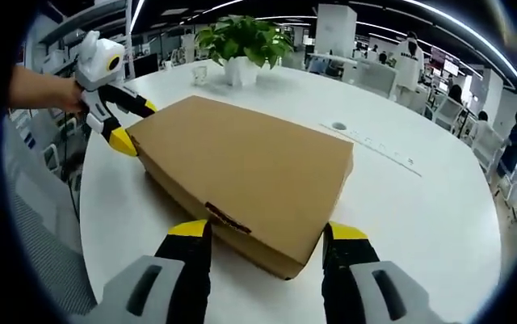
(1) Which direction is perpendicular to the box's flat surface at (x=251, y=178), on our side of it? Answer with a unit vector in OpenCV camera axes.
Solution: x=0.00, y=-0.73, z=-0.68
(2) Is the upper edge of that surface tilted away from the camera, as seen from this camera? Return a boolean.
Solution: true
